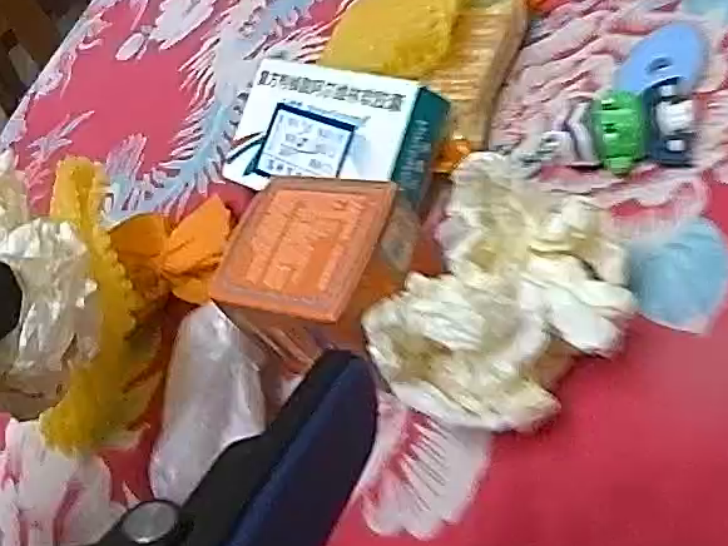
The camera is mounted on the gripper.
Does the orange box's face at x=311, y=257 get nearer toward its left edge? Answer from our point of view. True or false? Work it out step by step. Normal (right, down, forward): (-0.46, -0.53, -0.71)
Result: false
